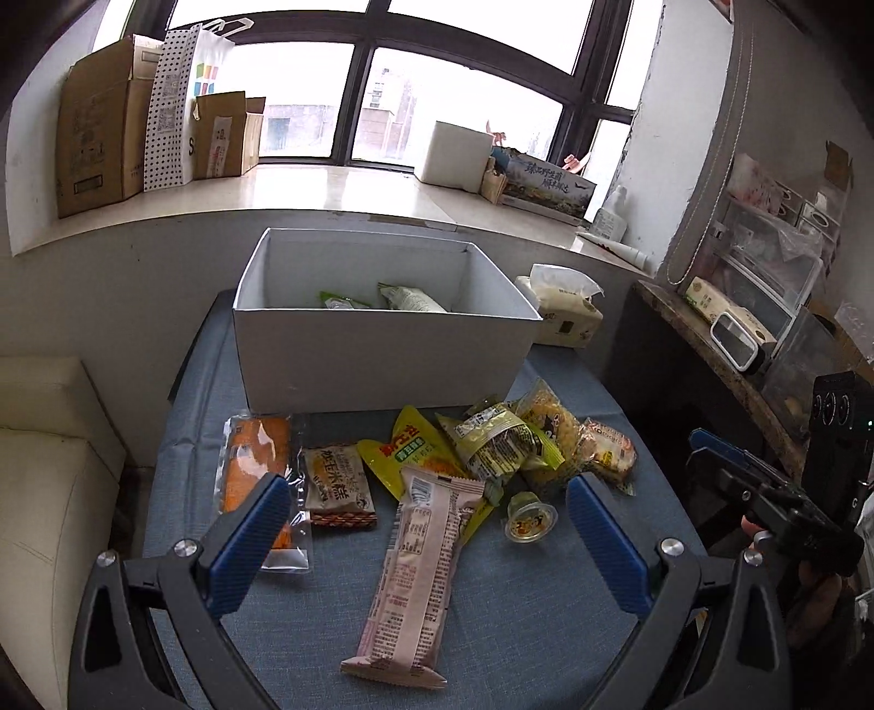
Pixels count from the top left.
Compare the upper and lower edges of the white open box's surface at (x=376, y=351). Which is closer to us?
Upper
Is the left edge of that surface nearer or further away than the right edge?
Nearer
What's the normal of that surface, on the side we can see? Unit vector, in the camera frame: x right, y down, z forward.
(0.28, 0.64, -0.72)
